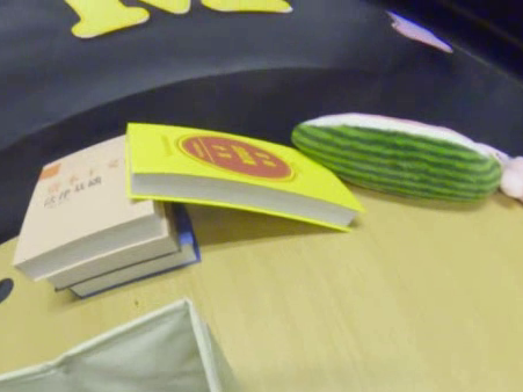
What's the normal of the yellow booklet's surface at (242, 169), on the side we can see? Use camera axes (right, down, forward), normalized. [0.38, -0.79, -0.48]
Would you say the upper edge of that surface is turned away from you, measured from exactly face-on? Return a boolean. true
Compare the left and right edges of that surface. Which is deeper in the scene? right
